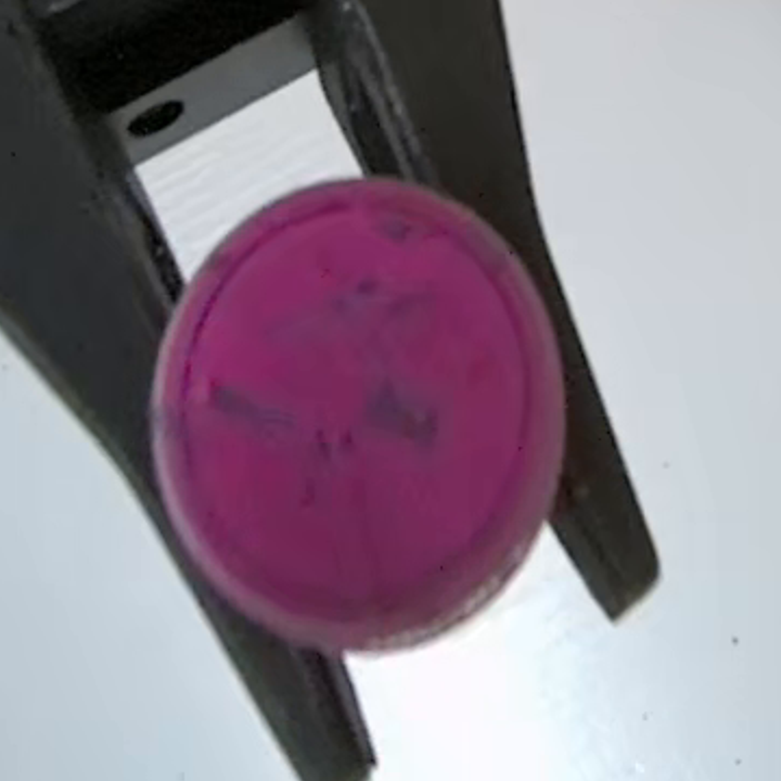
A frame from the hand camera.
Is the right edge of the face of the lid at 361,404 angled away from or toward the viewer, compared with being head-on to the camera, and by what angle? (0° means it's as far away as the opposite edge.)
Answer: Toward by 7 degrees.
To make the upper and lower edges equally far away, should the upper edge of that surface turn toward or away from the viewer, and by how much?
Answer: Turn it away from the viewer by 4 degrees.
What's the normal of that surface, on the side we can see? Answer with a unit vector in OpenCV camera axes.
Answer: x=-0.10, y=0.06, z=-0.99
